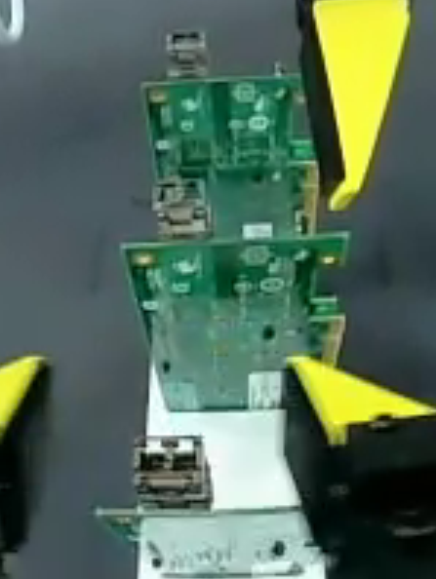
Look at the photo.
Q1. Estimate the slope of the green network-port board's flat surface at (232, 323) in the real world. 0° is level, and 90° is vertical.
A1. 88°

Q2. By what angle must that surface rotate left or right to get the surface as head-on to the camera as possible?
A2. Turn it left by 1°

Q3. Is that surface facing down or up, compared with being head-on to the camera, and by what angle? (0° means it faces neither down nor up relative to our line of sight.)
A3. Down by 58°

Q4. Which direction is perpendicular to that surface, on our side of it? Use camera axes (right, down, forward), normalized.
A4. [0.00, 0.81, -0.58]

